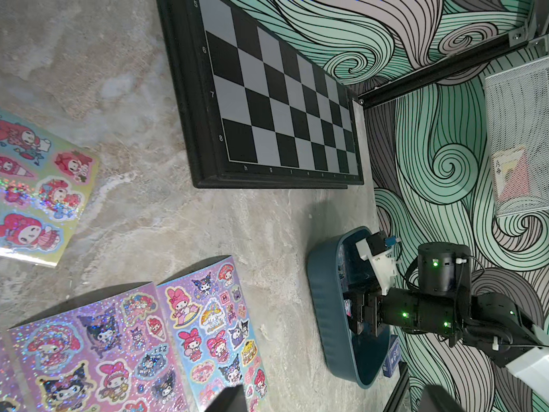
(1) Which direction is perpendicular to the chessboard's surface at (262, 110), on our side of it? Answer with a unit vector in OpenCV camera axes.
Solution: [0.72, -0.17, -0.67]
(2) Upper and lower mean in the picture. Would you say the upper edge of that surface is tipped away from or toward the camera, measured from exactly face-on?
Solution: away from the camera
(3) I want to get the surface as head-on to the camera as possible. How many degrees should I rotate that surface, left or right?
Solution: turn it left by 49°
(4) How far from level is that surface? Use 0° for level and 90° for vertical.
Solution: 0°
